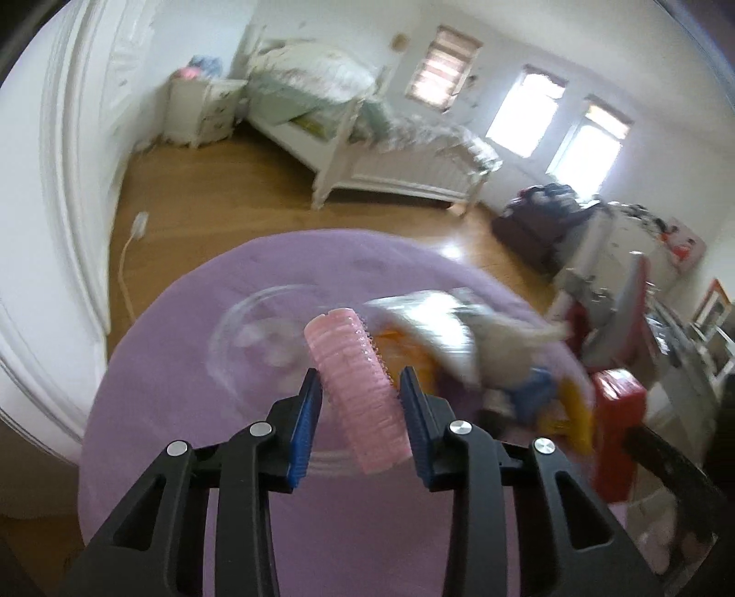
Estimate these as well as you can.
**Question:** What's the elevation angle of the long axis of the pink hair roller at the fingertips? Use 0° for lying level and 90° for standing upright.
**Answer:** 3°

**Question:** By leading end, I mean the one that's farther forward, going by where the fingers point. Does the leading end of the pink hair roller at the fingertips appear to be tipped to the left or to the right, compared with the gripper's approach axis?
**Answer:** left

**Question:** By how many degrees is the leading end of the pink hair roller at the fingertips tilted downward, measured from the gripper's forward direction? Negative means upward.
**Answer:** -38

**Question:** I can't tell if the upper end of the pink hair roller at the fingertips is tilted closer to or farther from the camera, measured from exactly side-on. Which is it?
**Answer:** farther

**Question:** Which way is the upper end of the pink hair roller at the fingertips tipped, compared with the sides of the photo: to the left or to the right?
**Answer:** left

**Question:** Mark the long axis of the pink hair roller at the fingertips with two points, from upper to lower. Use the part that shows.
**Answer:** (x=330, y=310) and (x=390, y=467)

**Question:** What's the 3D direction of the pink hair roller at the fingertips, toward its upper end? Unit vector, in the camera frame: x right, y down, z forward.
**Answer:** [-0.35, -0.74, 0.58]

